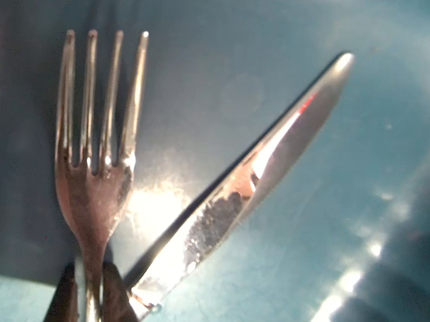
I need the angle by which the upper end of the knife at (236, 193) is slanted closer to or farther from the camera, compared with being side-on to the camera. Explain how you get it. Ends: upper (363, 59); lower (129, 305)
Axis, lower to upper (right, down, forward): [0.66, -0.75, -0.06]
Result: closer by 7°
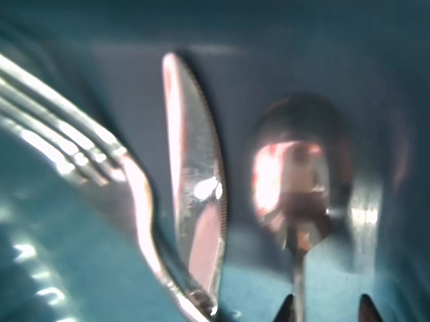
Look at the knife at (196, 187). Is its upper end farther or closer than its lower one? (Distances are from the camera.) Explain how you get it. Ends: upper (182, 54); lower (210, 320)
Axis, lower to upper (right, down, forward): [-0.06, -0.93, -0.36]
Result: closer
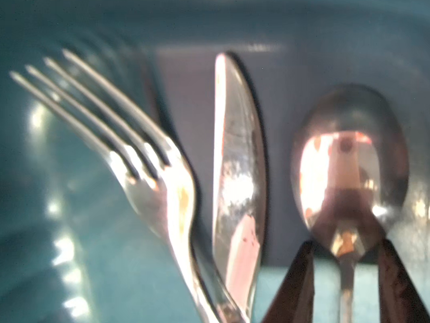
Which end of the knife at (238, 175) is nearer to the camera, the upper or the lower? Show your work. Ends: lower (242, 322); upper (236, 53)
Axis, upper to lower (right, down, forward): [0.08, 0.91, 0.41]
Result: upper
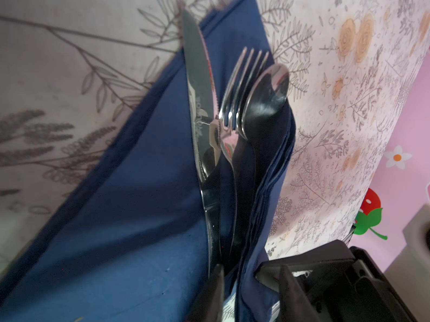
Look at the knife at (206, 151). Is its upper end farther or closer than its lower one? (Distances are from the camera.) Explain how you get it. Ends: upper (194, 10); lower (216, 273)
Axis, lower to upper (right, down, forward): [-0.06, -0.90, -0.43]
Result: closer
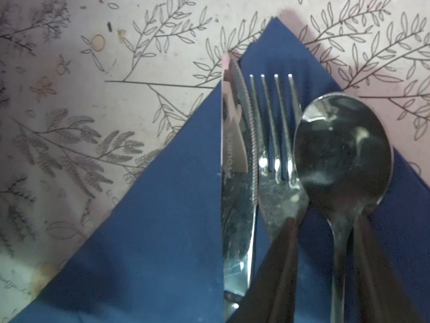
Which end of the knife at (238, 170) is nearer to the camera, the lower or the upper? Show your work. Ends: lower (240, 316); upper (236, 54)
Axis, upper to lower (right, down, forward): [0.06, 0.98, 0.21]
Result: upper
